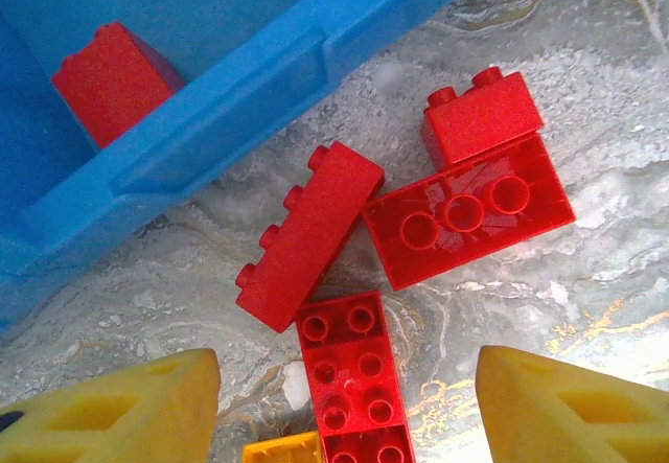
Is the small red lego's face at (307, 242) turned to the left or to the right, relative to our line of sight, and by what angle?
12° to the left

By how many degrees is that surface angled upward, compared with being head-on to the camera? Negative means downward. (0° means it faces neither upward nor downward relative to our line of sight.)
-3

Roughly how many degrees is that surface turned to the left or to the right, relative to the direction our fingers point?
7° to the left

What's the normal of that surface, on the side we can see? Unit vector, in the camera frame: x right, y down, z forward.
[-0.14, 0.02, -0.99]

